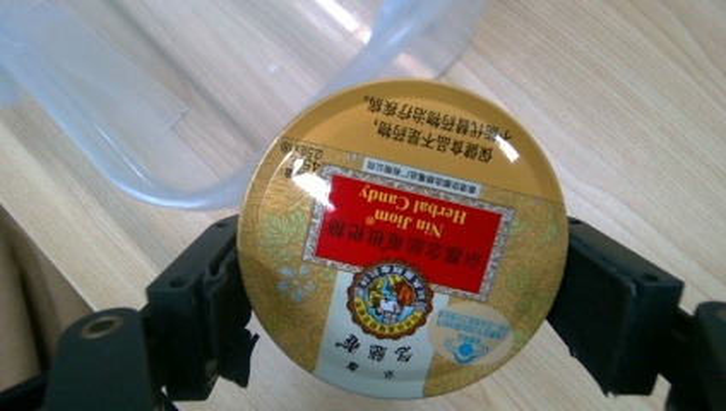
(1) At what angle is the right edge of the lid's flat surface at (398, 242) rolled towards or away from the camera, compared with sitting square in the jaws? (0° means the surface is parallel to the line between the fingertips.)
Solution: towards by 1°
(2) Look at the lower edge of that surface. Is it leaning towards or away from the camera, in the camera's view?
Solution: away
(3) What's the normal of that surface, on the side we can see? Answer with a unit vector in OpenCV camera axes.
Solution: [-0.02, 0.13, -0.99]
